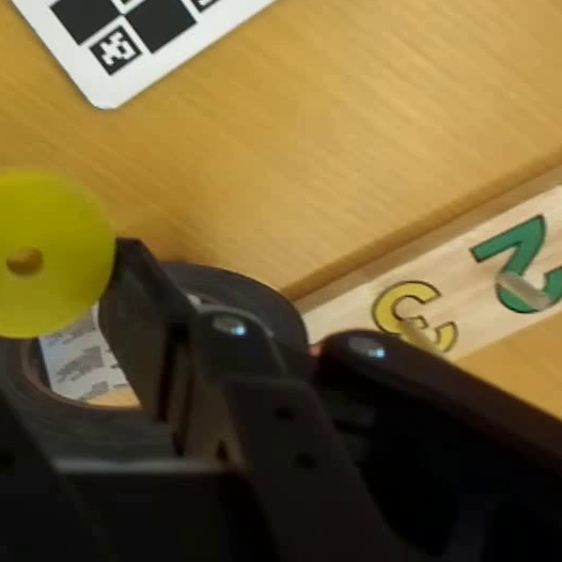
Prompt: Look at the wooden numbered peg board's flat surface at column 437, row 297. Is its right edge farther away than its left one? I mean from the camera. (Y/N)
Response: Y

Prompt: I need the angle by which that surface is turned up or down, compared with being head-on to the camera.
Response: 33° down

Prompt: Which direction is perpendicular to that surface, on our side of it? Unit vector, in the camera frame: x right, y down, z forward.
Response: x=0.30, y=0.49, z=-0.82

